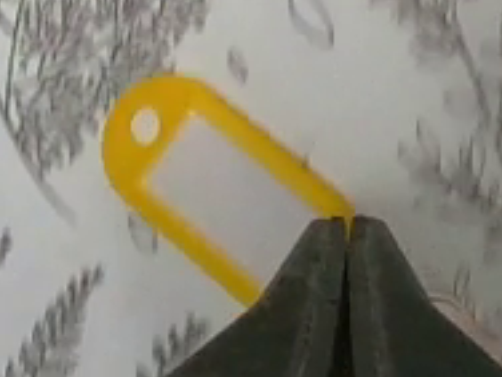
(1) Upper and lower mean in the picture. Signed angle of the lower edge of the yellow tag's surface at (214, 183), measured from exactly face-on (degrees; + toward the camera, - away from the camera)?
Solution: 2
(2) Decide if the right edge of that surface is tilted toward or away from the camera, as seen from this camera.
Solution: Toward.
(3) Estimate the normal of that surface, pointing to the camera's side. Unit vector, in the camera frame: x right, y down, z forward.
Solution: (-0.38, -0.02, -0.92)
